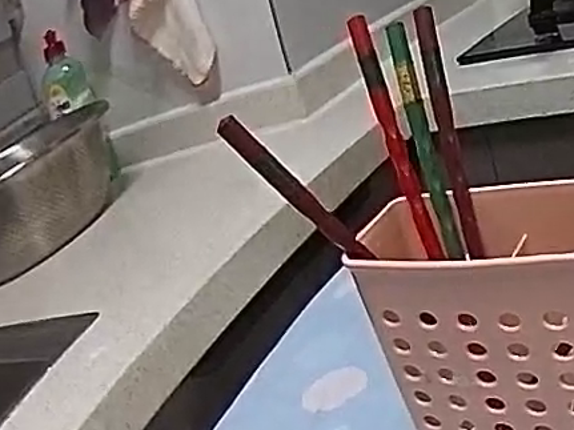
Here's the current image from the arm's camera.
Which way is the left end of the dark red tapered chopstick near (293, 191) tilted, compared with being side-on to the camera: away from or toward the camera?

Toward

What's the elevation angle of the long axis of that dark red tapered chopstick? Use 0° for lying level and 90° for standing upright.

65°

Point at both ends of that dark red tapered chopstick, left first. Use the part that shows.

(221, 119) and (368, 263)

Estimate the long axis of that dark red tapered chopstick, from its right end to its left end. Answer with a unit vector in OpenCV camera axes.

[-0.72, -0.64, -0.28]

